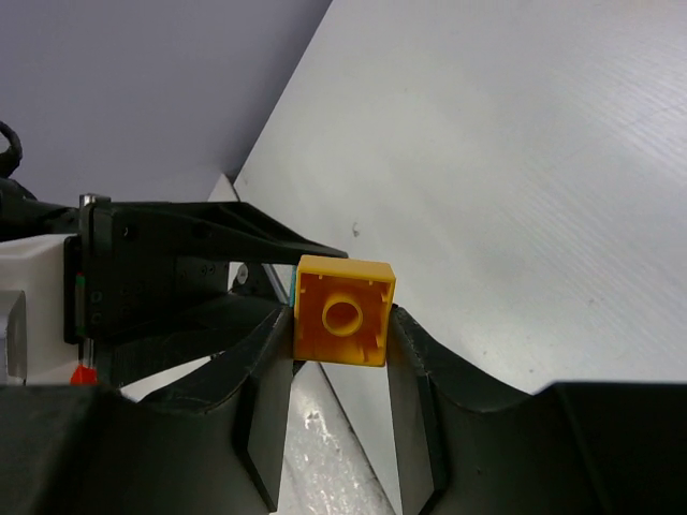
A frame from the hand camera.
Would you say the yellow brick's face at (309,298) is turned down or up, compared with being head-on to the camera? Down.
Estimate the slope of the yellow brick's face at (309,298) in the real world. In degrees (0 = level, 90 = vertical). 53 degrees.
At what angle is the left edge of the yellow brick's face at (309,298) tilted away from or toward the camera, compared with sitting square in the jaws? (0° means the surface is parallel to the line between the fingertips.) Toward by 4 degrees.
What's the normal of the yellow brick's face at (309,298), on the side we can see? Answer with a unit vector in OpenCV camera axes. [0.05, 0.24, -0.97]
